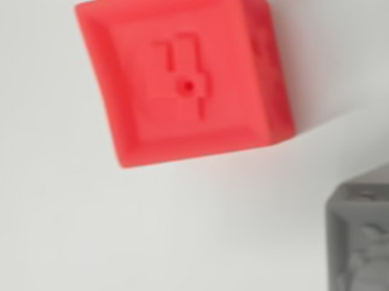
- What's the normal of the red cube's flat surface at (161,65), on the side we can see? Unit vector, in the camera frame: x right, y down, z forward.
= [-0.35, 0.03, -0.94]
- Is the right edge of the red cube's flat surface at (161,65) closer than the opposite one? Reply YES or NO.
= YES
